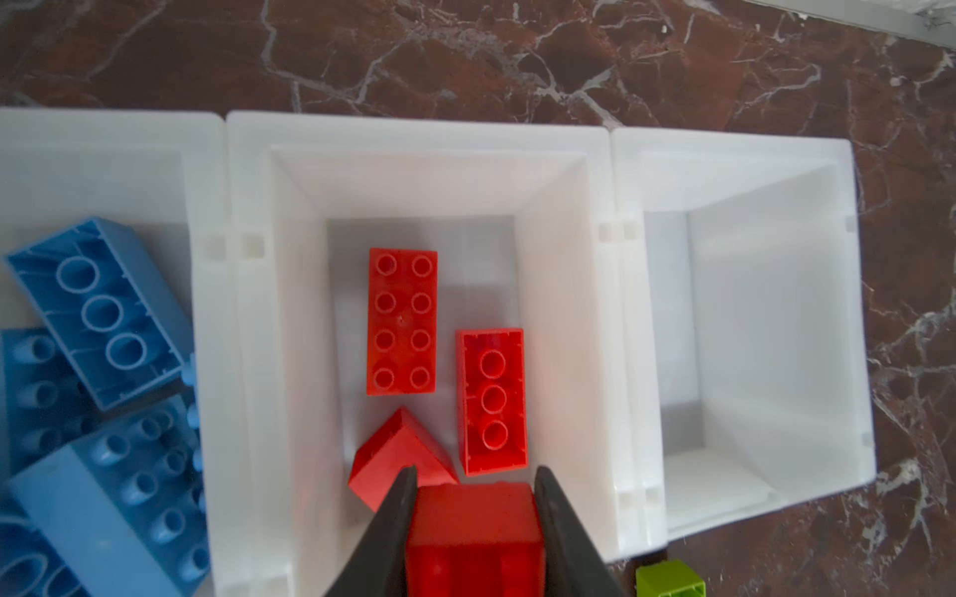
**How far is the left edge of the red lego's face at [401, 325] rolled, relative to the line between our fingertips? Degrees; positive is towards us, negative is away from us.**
15

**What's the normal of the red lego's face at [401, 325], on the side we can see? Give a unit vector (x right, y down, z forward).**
x=0.28, y=-0.03, z=-0.96

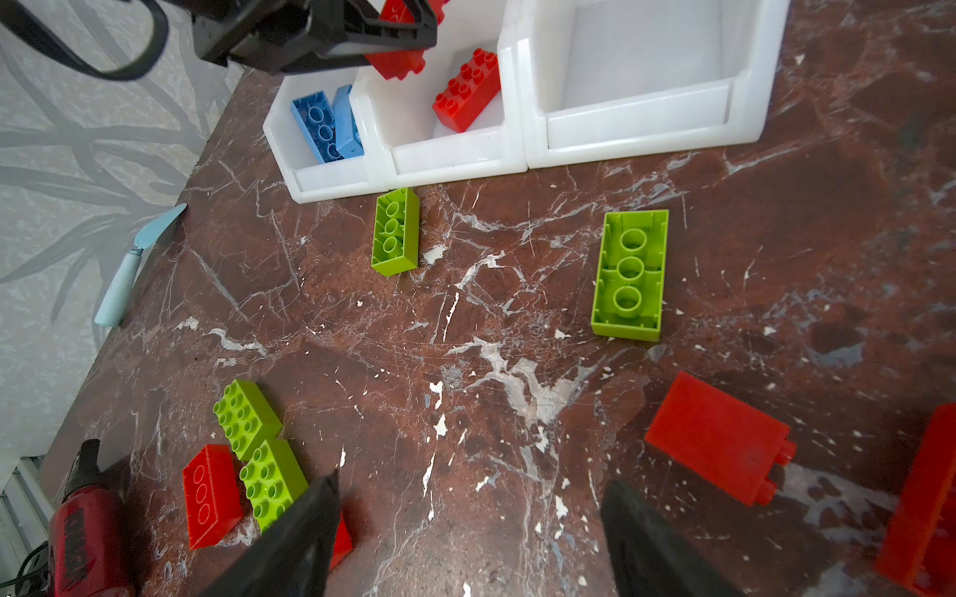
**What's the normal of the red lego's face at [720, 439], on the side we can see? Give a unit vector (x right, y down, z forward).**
x=-0.40, y=-0.36, z=-0.84

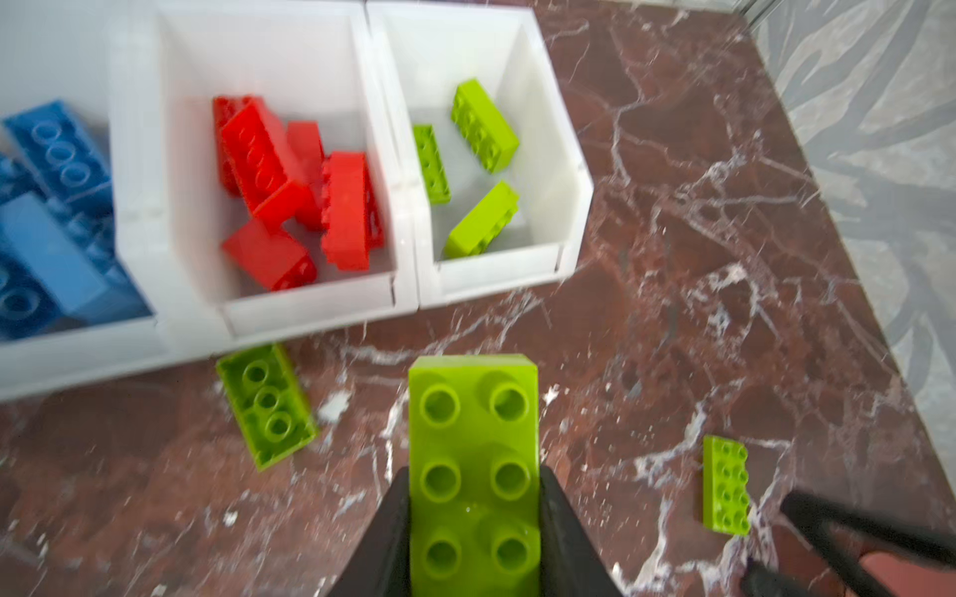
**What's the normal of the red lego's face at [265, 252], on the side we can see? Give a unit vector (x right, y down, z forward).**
x=0.25, y=-0.21, z=-0.95

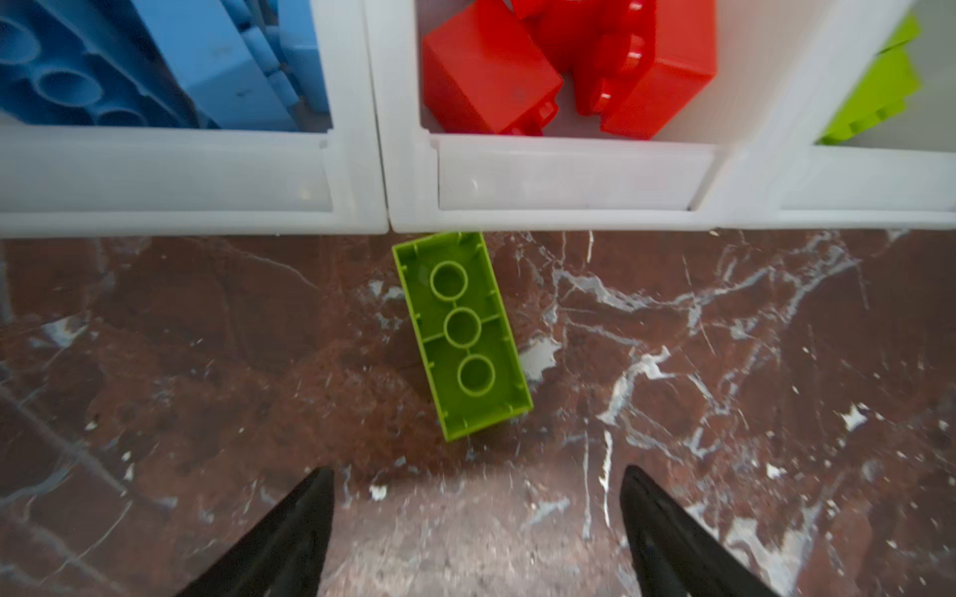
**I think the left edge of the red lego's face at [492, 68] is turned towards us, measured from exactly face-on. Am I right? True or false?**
true

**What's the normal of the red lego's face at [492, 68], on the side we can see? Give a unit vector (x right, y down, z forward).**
x=0.14, y=-0.06, z=-0.99

